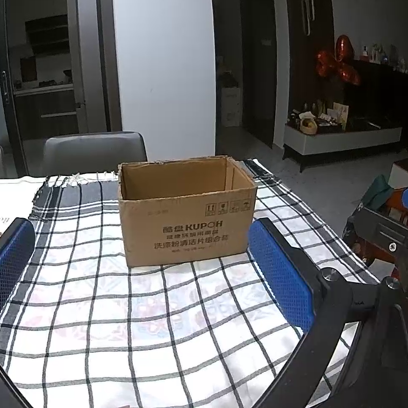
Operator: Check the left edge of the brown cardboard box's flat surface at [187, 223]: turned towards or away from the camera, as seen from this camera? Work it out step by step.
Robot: Normal (right, down, forward): [0.26, 0.54, -0.80]
Result: towards
